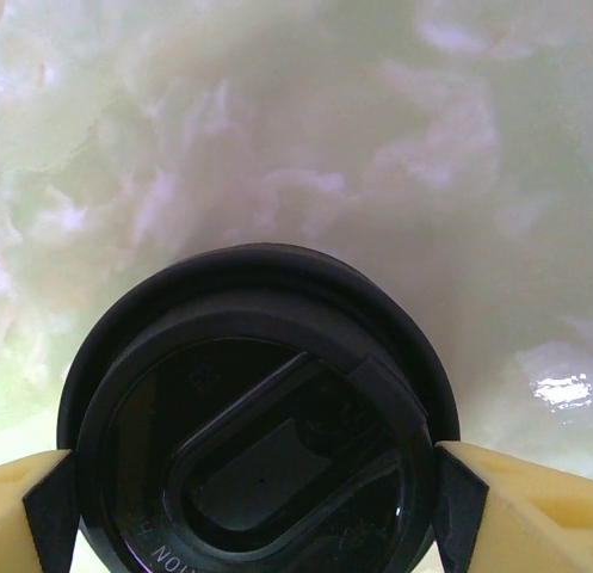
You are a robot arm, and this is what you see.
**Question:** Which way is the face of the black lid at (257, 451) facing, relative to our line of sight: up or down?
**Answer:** Down.

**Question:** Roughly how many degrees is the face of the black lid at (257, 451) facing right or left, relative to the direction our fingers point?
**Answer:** Left by 5°.

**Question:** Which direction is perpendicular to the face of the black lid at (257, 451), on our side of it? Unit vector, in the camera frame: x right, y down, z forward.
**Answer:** (0.01, 0.20, -0.98)

